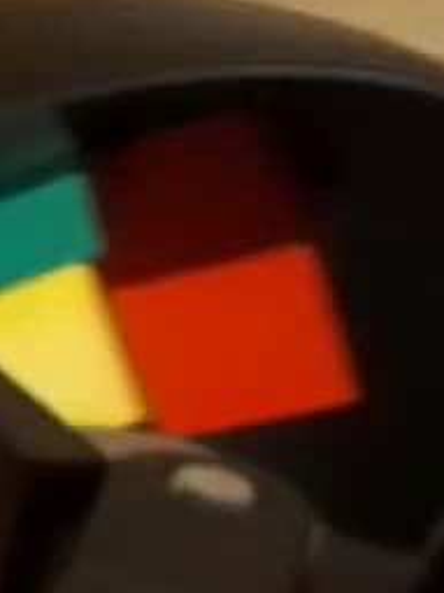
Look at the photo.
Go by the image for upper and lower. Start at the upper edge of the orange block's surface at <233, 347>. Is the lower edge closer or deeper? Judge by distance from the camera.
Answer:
deeper
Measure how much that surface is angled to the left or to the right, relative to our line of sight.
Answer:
20° right
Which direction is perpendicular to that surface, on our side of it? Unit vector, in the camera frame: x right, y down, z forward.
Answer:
[0.28, 0.55, -0.79]
